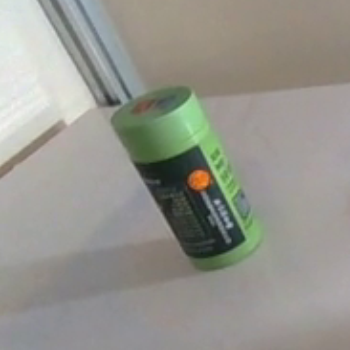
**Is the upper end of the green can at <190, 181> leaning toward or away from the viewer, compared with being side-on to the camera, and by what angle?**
Toward by 25°.

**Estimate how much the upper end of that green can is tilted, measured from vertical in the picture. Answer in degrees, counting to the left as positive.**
29

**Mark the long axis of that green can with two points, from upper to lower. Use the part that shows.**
<143, 95> and <235, 262>

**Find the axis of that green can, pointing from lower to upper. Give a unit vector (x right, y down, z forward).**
x=-0.42, y=-0.82, z=-0.40

